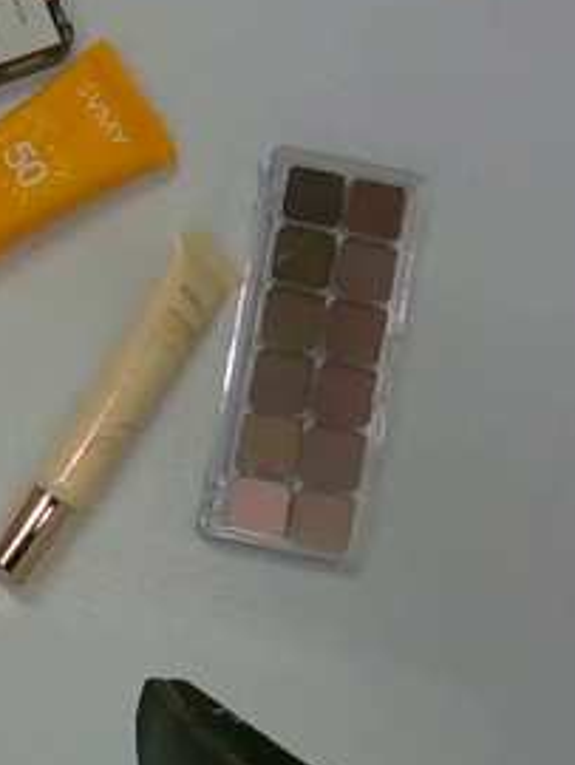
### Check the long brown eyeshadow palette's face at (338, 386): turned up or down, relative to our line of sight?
Up

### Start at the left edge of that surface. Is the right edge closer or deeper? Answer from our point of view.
Deeper

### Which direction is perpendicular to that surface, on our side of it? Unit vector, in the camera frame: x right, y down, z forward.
(0.30, -0.19, -0.93)

